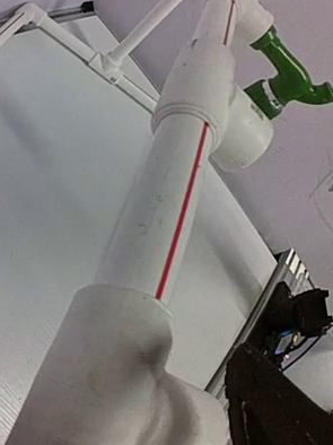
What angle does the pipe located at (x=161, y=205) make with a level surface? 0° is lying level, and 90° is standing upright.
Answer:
2 deg
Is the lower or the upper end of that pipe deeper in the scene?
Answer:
upper
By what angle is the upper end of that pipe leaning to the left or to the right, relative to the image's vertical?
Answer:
right by 19 deg
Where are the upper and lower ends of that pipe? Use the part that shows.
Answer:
(x=190, y=115) and (x=130, y=294)
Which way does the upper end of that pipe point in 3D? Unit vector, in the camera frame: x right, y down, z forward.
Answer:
[0.25, -0.79, 0.55]
